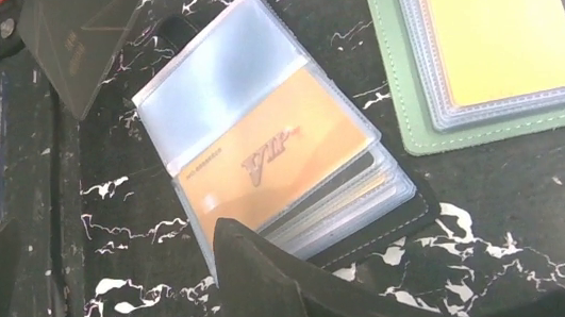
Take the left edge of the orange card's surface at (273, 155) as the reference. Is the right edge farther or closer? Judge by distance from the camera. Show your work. Normal (right, down, forward): (-0.44, -0.31, -0.84)
Result: Closer.
